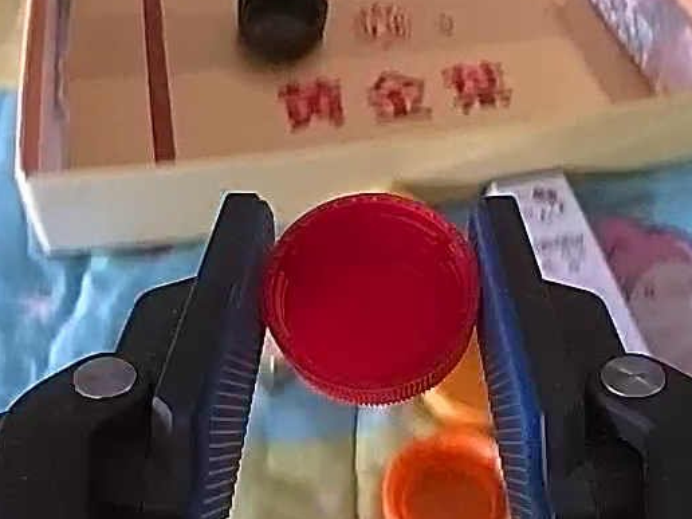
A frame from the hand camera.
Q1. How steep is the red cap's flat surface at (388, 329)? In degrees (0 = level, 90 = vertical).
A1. 29°.

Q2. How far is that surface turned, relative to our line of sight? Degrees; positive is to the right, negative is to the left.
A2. 6

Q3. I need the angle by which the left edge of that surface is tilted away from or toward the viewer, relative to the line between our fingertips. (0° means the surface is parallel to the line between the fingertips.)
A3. 4° toward the viewer.

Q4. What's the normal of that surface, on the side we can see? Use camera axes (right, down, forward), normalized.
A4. (0.05, -0.08, -1.00)

